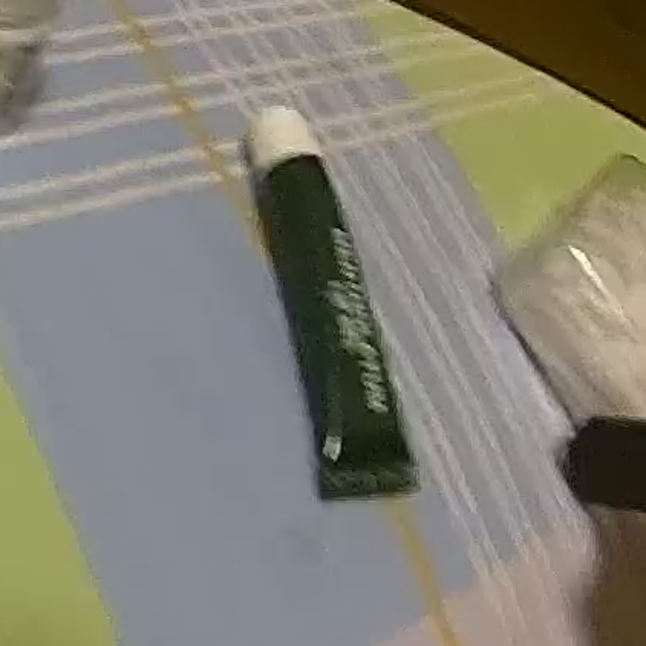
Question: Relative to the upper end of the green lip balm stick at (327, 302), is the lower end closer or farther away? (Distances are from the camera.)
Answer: Closer.

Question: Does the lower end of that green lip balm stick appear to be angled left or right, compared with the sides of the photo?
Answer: Right.

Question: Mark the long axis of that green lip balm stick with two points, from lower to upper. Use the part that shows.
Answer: (372, 502) and (267, 107)

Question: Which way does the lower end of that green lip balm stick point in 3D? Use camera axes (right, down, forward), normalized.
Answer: x=0.25, y=0.91, z=-0.33

